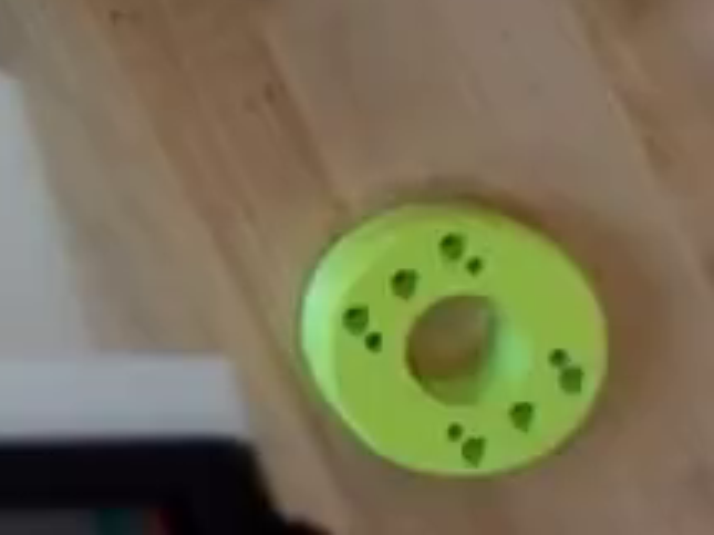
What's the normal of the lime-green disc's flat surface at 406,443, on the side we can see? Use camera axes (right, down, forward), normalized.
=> x=0.41, y=0.28, z=-0.87
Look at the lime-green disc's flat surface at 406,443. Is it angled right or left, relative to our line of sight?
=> Right.
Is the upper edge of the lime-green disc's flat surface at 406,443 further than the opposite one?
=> No.
